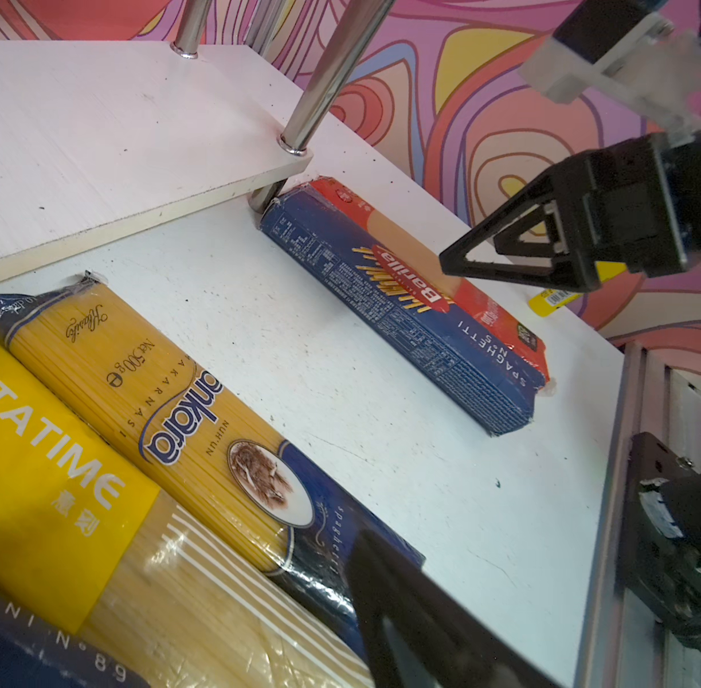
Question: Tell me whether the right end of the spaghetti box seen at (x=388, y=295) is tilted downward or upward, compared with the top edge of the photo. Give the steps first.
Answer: Ends: right (x=535, y=418); left (x=274, y=201)
Result: down

